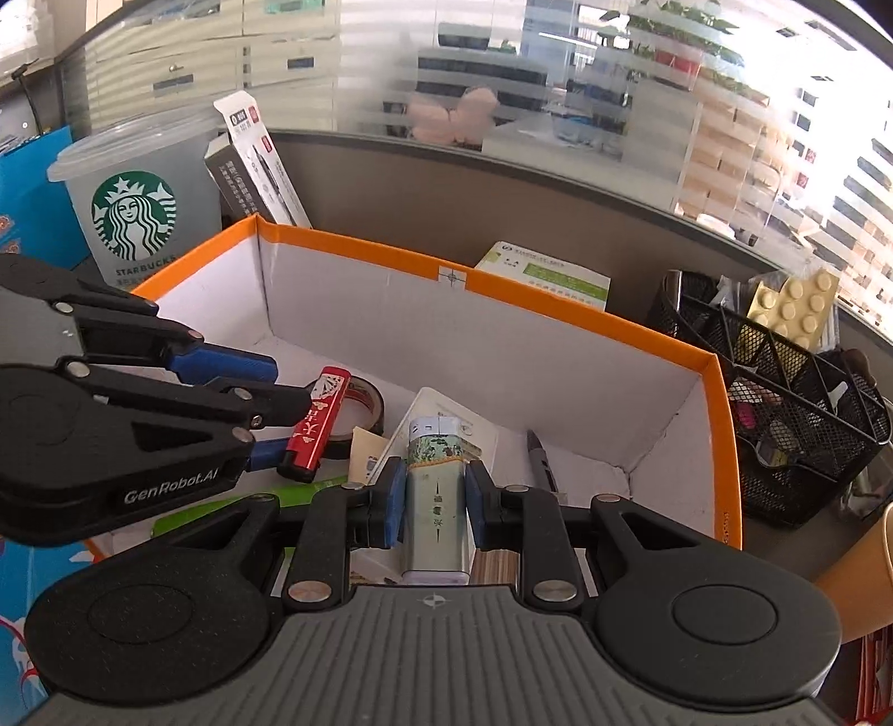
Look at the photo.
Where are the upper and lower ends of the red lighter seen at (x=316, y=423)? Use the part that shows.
(x=340, y=367) and (x=293, y=480)

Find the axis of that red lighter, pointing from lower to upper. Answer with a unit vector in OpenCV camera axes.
(0.11, -0.65, 0.75)

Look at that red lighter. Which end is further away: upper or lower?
The upper end

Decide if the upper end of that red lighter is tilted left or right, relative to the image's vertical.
Right

